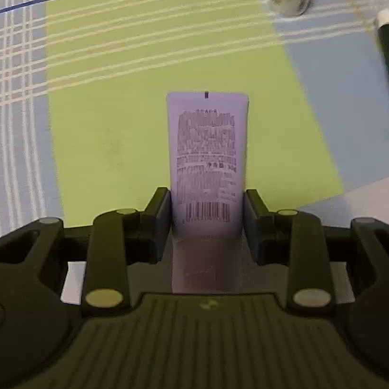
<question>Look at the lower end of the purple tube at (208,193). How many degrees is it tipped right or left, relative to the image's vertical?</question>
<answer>0 degrees.</answer>
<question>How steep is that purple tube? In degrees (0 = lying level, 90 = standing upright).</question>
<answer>24 degrees.</answer>
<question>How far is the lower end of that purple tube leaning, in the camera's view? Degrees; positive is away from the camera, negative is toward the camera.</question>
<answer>16</answer>
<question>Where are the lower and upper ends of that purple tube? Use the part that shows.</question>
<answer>(208,293) and (207,92)</answer>
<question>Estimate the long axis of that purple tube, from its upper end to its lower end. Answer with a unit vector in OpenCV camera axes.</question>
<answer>[0.01, 0.97, 0.25]</answer>
